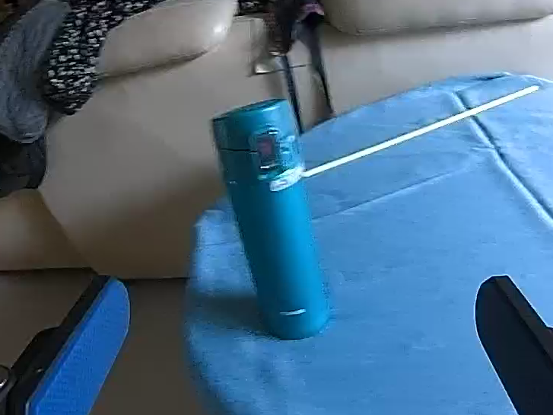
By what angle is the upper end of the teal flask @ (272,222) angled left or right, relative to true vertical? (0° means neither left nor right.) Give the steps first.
Ends: upper (247,104); lower (298,340)
Axis, lower to upper (right, down, forward): x=-0.16, y=-0.81, z=-0.57
Up: x=-0.16, y=-0.82, z=-0.55
Result: 0°
